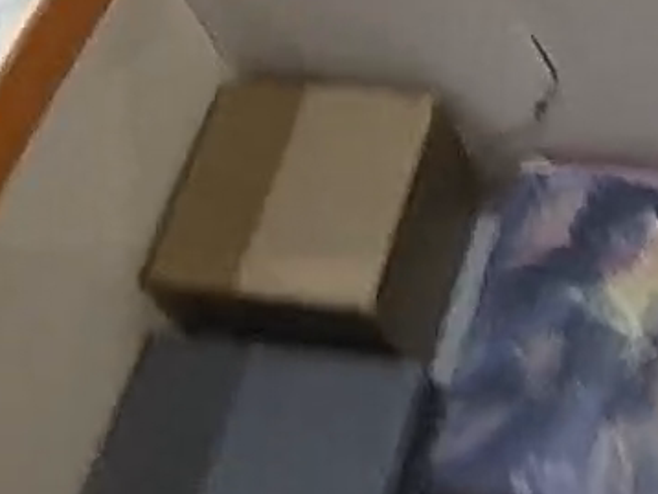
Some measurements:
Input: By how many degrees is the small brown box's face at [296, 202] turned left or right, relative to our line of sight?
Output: 20° left
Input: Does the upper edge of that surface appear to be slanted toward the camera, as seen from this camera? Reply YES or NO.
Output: NO
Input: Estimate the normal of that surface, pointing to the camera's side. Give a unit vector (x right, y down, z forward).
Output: [-0.28, -0.47, -0.84]
